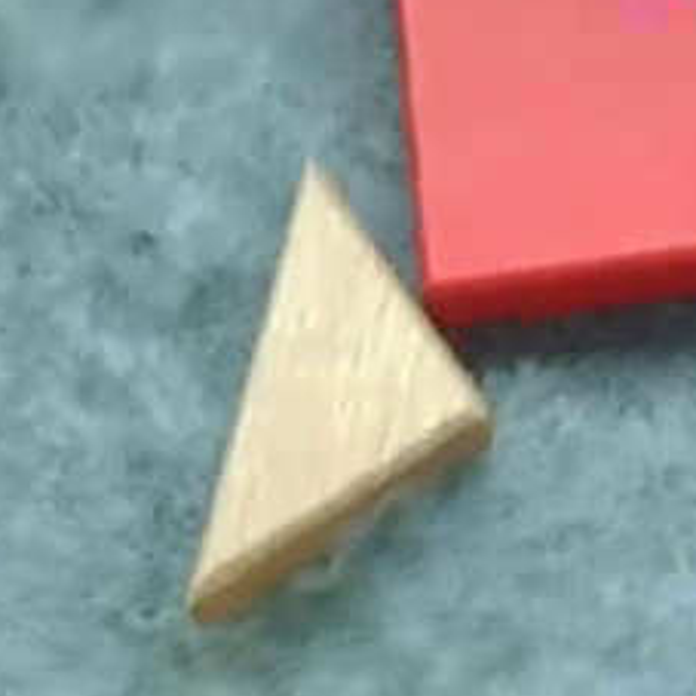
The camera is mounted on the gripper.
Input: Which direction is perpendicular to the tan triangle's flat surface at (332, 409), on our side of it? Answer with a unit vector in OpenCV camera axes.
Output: [-0.20, -0.46, -0.87]
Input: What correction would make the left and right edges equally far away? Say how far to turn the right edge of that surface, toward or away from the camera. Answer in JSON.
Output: {"turn": "away", "degrees": 13}
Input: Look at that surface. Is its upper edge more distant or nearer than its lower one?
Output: More distant
